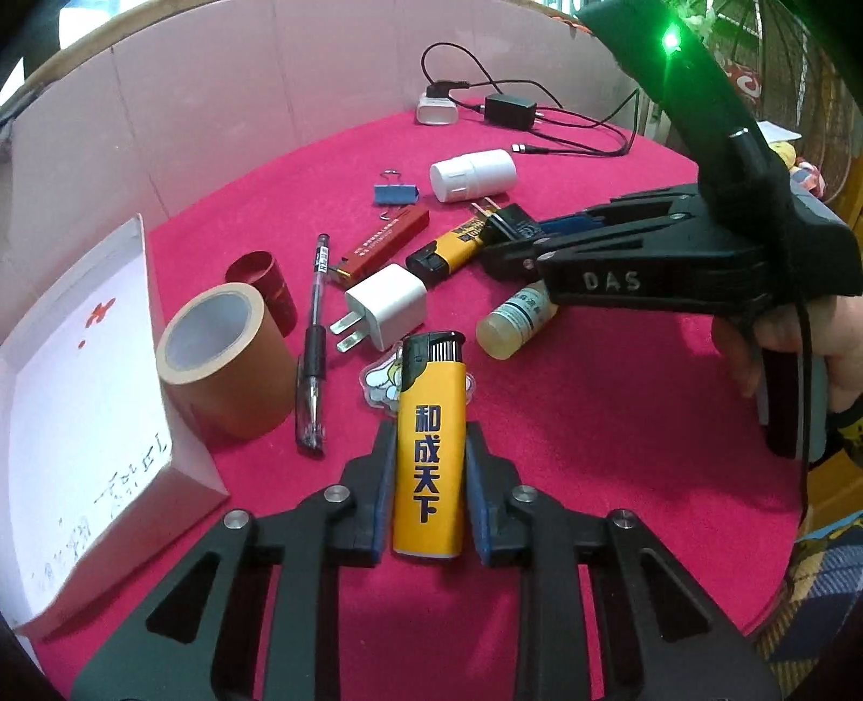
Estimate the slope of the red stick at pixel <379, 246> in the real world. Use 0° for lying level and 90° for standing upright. 0°.
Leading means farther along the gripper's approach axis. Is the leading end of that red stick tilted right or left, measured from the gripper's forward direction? Right.
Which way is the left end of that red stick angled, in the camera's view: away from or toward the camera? Toward the camera.
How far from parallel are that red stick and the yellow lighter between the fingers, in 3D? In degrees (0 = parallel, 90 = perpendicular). 29°.
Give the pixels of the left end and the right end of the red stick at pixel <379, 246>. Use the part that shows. <336, 288> and <424, 206>
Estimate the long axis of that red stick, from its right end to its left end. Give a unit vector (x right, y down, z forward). x=-0.48, y=0.72, z=-0.50
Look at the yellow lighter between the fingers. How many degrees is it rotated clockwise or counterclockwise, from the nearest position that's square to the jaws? 3° clockwise.
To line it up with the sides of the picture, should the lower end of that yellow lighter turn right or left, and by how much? Turn it 2° right.
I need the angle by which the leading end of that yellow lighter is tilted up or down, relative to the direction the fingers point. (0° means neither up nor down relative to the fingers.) 53° up.
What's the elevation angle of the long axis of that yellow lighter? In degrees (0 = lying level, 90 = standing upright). 14°.
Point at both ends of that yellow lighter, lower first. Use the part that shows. <425, 558> and <434, 331>
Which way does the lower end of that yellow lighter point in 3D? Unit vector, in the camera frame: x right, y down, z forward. x=-0.04, y=0.92, z=-0.38
